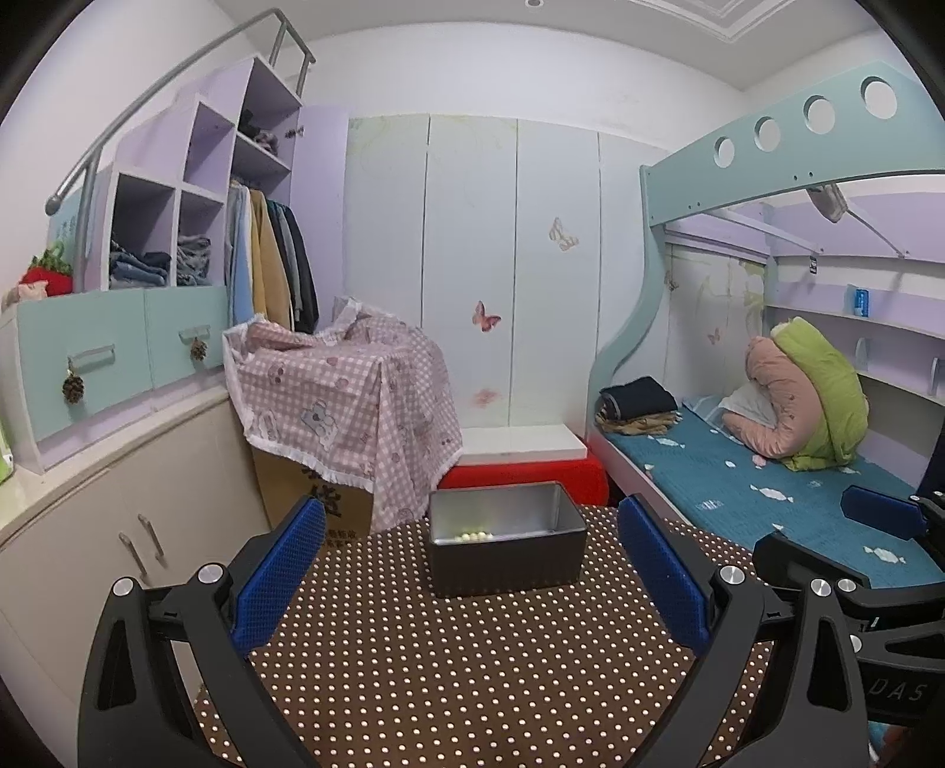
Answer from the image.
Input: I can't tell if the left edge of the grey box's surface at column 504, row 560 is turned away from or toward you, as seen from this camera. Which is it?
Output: toward
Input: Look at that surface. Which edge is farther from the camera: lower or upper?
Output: lower
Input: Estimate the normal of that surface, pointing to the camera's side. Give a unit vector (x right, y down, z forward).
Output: (0.10, 0.23, -0.97)
